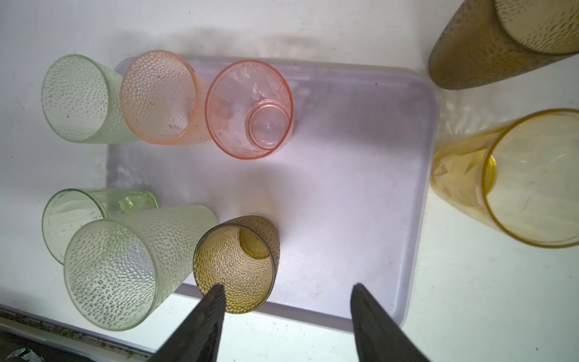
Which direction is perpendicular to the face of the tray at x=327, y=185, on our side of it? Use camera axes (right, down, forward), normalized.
[-0.14, 0.08, -0.99]
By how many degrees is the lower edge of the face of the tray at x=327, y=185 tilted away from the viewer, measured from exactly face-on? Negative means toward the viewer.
6
